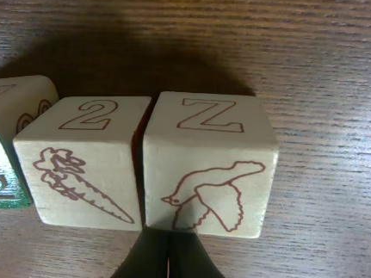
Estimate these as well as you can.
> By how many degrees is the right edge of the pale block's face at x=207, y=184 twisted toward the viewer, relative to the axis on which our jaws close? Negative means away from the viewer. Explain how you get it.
Normal (right, down, forward): x=-0.05, y=0.50, z=-0.86
Line between the fingertips: x=1.00, y=0.00, z=0.06
Result: 6
